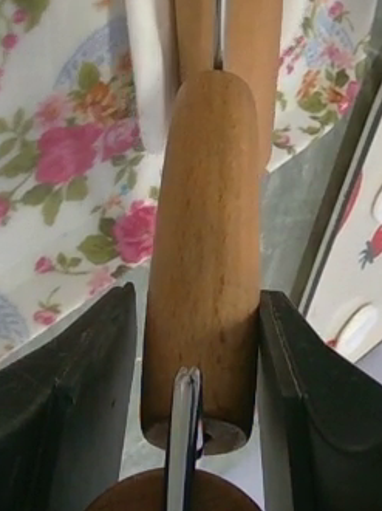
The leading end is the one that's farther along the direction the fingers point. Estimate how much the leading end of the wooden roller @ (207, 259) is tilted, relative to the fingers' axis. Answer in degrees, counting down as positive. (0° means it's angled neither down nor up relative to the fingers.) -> -4
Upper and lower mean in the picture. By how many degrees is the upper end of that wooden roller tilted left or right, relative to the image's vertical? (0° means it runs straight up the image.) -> right by 2°
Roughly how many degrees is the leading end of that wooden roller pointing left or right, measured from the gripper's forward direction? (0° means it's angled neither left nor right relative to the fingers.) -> right by 1°
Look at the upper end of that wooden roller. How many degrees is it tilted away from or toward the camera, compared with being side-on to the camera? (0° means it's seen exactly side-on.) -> away by 36°
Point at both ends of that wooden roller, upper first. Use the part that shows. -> (214, 72) and (201, 452)
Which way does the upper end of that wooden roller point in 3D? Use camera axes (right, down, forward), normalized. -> (0.04, -0.84, 0.55)
